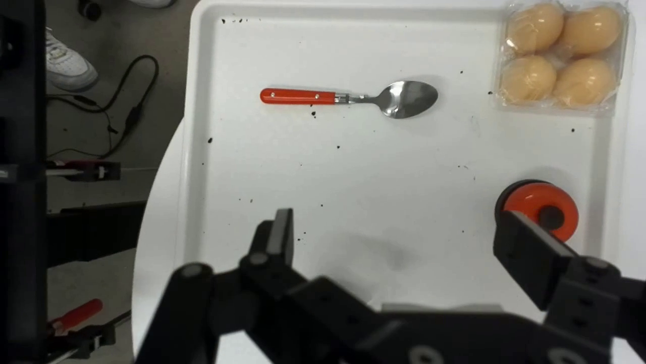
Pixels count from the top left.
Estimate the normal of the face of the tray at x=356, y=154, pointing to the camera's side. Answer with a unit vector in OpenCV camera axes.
x=-0.14, y=0.02, z=-0.99
